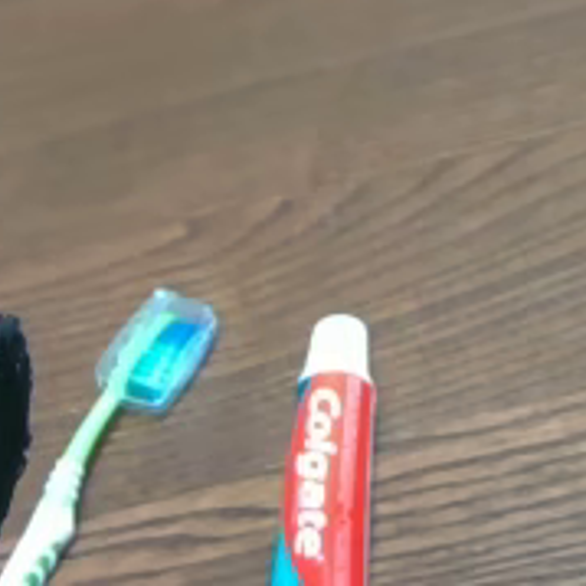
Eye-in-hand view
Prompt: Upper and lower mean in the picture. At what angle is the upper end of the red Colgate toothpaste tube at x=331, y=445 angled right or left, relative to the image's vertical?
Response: right by 6 degrees

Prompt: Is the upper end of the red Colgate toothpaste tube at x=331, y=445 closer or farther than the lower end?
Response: farther

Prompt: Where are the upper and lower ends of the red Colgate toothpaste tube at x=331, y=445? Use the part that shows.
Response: x=344, y=315 and x=316, y=585

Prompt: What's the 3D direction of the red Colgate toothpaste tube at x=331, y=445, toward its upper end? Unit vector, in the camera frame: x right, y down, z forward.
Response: (0.10, -0.78, 0.62)

